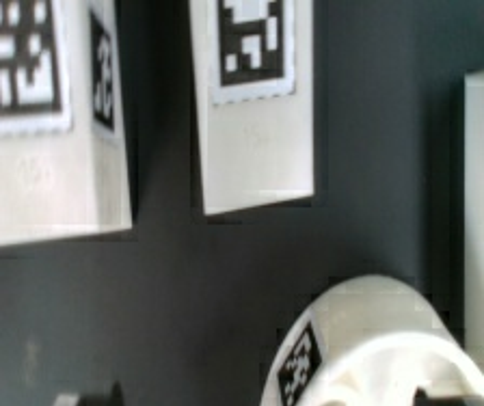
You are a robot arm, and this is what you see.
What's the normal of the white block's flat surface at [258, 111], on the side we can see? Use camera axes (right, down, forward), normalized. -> (0.03, 0.24, -0.97)
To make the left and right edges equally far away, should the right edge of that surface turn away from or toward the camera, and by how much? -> turn it toward the camera by 4 degrees
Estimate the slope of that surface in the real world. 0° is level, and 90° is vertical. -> 1 degree
